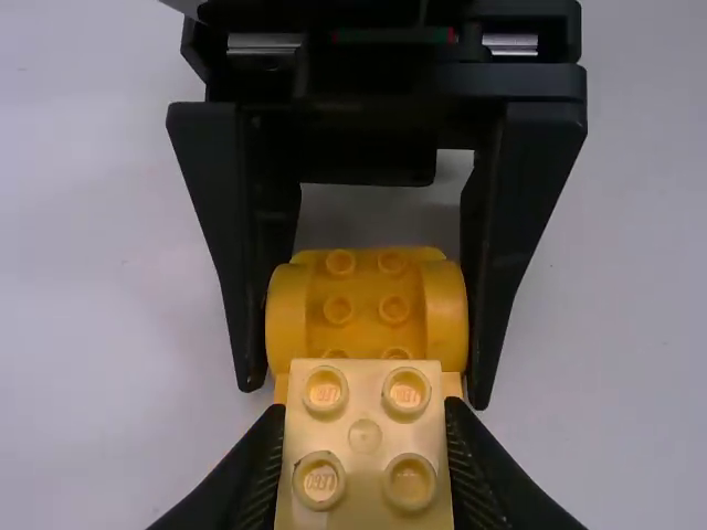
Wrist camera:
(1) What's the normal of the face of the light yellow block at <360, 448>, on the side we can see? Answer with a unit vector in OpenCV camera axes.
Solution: (-0.04, -0.59, -0.80)
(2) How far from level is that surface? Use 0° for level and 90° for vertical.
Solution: 5 degrees.
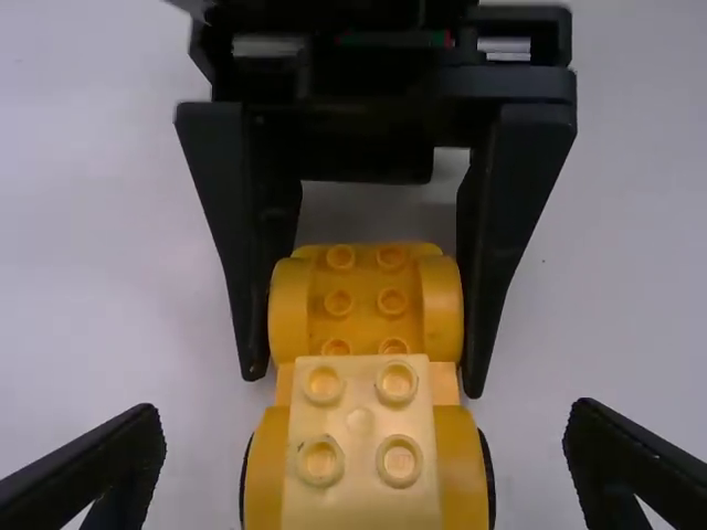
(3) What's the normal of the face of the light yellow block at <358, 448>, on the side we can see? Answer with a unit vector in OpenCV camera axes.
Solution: (-0.08, -0.48, -0.87)
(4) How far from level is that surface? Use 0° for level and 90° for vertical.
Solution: 3 degrees.
